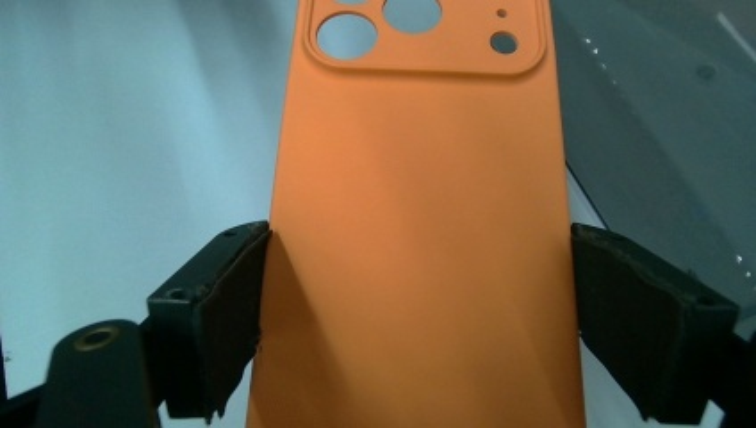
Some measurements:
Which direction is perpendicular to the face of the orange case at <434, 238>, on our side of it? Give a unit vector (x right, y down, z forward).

[-0.03, -0.23, -0.97]

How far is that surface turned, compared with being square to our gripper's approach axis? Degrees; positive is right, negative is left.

-3

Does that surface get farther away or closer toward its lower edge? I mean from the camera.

Closer

